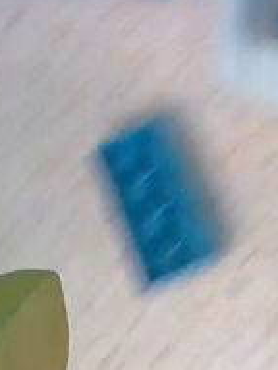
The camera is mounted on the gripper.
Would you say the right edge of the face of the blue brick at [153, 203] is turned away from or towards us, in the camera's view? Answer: towards us
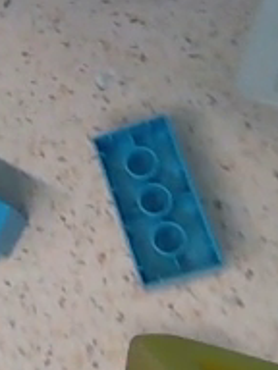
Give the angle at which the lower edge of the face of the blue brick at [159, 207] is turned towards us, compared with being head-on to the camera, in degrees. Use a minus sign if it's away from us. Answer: 12
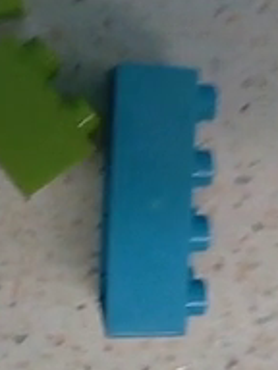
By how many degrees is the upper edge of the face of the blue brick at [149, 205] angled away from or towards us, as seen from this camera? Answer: 8° towards us
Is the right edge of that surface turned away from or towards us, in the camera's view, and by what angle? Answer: 7° away from us
